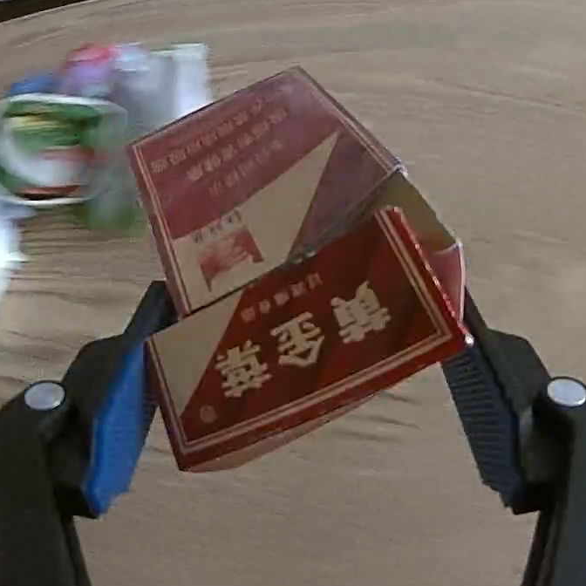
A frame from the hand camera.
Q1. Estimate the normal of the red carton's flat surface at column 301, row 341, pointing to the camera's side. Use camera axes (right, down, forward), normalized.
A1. [-0.28, -0.32, -0.90]

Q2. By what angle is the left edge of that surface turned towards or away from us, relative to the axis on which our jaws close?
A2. 15° away

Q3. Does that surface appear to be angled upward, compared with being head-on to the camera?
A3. yes

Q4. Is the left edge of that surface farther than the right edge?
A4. yes

